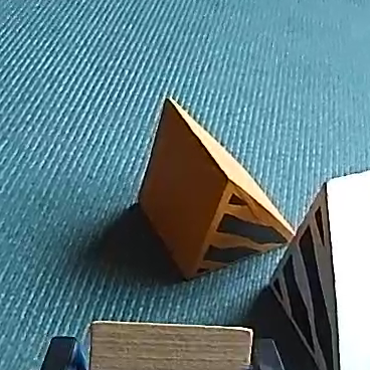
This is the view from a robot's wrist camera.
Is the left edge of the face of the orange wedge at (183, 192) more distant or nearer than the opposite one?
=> more distant
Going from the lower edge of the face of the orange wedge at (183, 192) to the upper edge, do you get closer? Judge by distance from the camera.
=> yes
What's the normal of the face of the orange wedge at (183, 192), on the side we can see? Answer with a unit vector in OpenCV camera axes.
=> x=-0.83, y=0.22, z=-0.50
